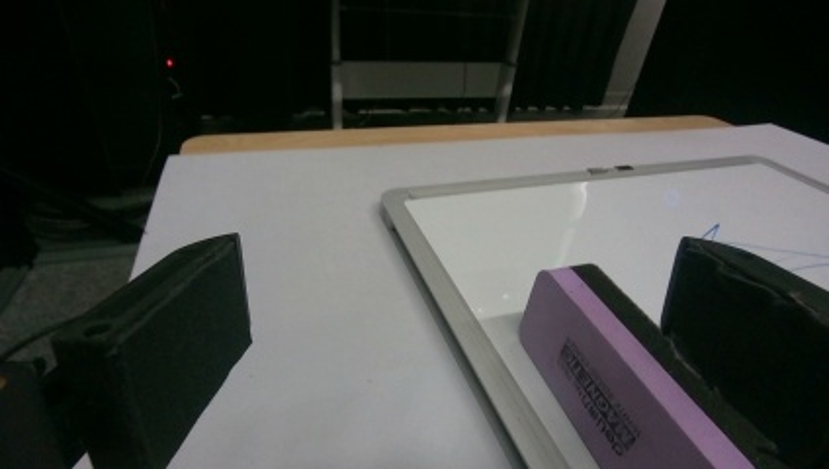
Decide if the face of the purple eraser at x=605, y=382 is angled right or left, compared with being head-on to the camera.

left

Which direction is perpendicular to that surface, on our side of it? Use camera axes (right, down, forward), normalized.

x=-0.96, y=0.07, z=-0.29

